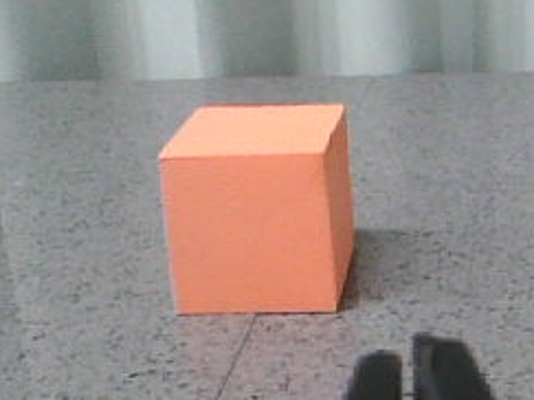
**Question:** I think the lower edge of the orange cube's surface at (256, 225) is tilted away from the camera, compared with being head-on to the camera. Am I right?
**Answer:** yes

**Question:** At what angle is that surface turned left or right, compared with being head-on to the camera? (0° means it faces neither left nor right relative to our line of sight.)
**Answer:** 10° left

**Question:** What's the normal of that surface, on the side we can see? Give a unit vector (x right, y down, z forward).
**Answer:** [-0.15, 0.34, -0.93]

